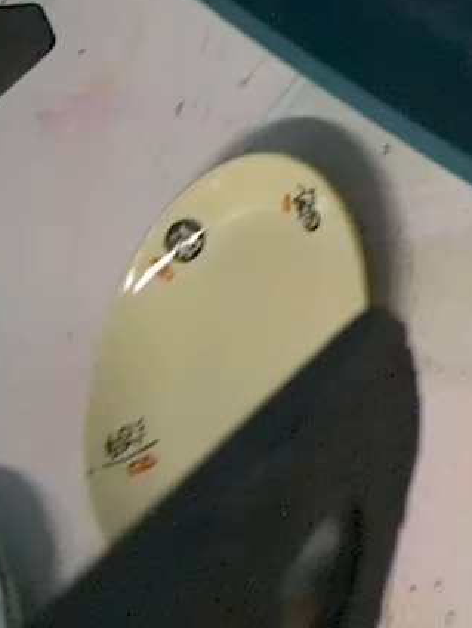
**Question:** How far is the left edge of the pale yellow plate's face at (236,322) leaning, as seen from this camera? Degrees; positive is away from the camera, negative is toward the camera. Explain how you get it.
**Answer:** Normal (right, down, forward): x=-0.75, y=0.00, z=-0.67
Result: 48

